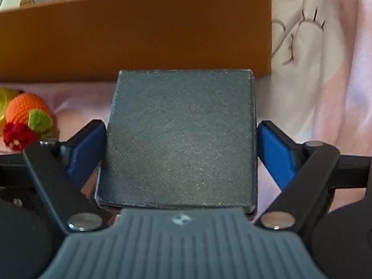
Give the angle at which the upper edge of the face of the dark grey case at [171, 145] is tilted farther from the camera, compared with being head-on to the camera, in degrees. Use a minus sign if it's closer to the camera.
25
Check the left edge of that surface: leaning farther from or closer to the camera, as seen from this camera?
farther from the camera
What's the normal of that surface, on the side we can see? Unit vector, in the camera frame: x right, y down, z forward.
x=-0.11, y=-0.44, z=-0.89
